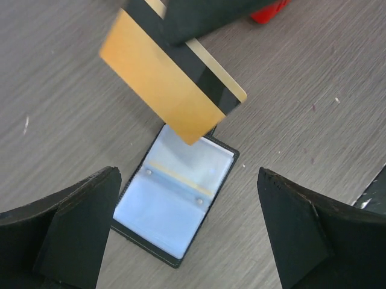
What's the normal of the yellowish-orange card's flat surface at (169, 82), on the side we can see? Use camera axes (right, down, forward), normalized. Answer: [-0.39, 0.49, -0.78]
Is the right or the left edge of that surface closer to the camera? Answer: the right edge
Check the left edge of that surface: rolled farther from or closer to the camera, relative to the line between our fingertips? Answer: farther from the camera
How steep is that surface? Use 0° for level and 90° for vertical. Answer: 50°
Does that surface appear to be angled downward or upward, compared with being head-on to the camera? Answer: downward
